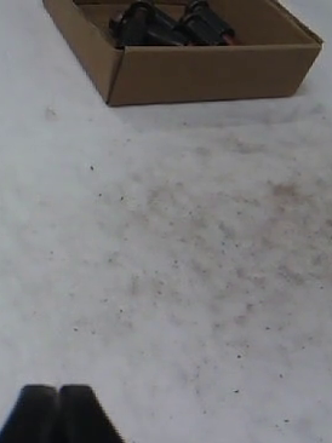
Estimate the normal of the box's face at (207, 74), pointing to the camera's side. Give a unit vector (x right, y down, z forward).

x=0.41, y=0.72, z=-0.56

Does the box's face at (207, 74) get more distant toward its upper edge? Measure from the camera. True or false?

False

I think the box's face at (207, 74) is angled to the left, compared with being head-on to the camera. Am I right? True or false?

False

